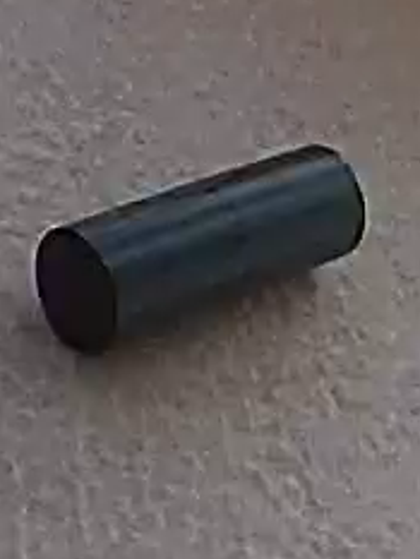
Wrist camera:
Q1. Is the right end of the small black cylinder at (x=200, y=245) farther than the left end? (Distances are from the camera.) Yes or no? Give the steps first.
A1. Ends: right (x=358, y=187); left (x=40, y=304)
Axis, left to right (right, down, forward): x=0.73, y=-0.27, z=0.63
Result: Yes

